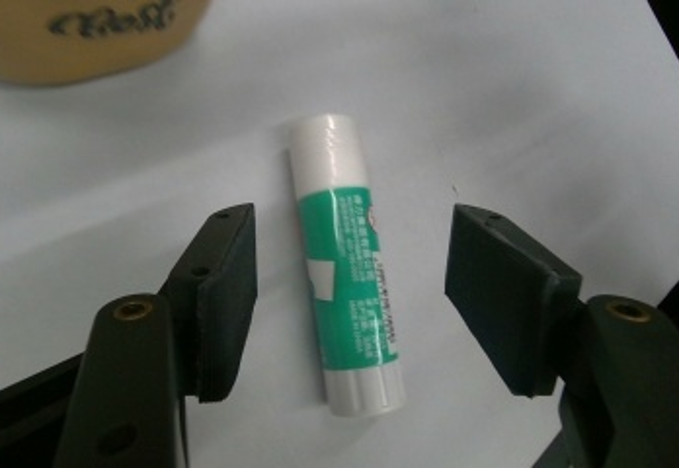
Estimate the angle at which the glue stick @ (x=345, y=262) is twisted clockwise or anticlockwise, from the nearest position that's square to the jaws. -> 11 degrees anticlockwise
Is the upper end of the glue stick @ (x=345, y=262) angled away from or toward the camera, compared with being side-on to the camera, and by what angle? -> 5 degrees away
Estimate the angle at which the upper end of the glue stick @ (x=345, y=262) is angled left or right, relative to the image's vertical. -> 10 degrees left
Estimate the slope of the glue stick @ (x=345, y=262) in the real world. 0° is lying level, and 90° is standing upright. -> 1 degree
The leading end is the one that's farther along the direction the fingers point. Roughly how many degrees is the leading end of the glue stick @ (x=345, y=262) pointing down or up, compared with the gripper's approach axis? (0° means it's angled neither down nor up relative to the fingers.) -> 64 degrees up
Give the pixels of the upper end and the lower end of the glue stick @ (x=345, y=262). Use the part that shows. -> (x=319, y=116) and (x=372, y=415)
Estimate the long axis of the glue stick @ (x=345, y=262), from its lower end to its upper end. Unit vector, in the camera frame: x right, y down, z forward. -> x=-0.17, y=-0.98, z=0.14
